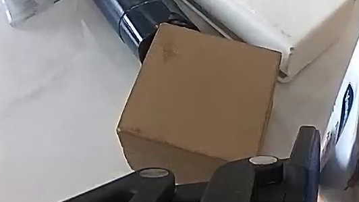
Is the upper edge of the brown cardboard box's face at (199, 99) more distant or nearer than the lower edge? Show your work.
Normal (right, down, forward): x=-0.02, y=-0.50, z=-0.87
Result: more distant

